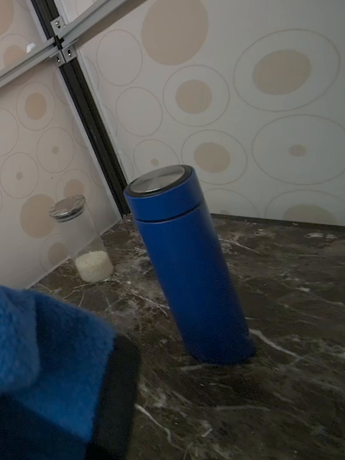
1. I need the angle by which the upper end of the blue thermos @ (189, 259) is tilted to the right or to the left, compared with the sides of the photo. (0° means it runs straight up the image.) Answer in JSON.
{"direction": "left", "degrees": 19}
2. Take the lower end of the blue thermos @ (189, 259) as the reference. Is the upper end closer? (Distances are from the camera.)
Yes
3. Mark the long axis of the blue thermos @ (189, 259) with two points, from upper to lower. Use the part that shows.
(158, 169) and (226, 364)
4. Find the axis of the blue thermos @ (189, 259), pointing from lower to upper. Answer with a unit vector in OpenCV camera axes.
(-0.24, -0.82, -0.51)
